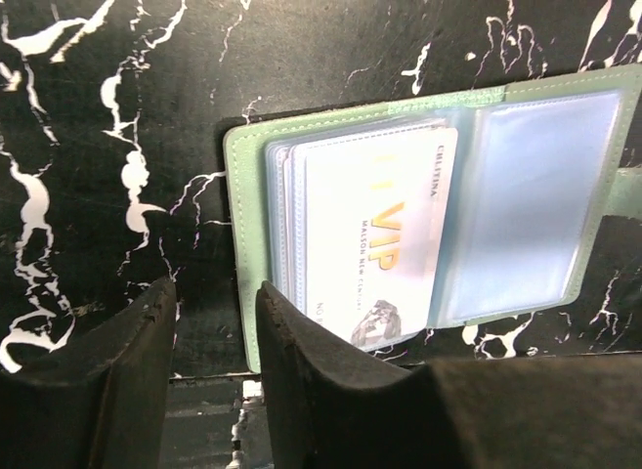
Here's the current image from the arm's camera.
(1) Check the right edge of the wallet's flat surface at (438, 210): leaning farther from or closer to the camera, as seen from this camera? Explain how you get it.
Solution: Normal (right, down, forward): (0.39, 0.43, -0.81)
Result: Farther
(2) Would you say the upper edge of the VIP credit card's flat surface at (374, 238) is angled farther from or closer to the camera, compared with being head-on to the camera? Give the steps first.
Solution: Normal (right, down, forward): (0.38, 0.45, -0.81)
Result: Closer
